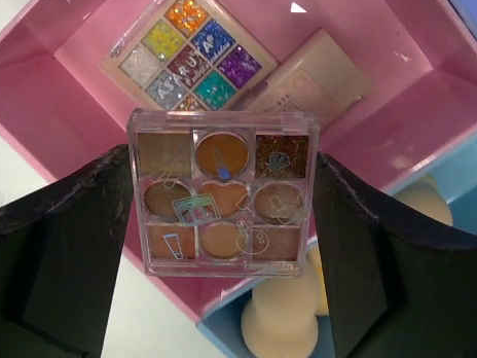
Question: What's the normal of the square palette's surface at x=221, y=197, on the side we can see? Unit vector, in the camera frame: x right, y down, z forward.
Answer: x=-0.01, y=0.50, z=-0.87

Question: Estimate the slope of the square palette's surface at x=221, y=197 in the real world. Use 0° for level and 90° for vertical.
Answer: 6 deg

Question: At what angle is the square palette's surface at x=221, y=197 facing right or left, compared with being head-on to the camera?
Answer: 3 deg left

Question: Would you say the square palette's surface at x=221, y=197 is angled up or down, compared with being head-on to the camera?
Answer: Down

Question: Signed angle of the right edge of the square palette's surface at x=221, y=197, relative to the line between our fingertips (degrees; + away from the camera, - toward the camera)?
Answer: 0

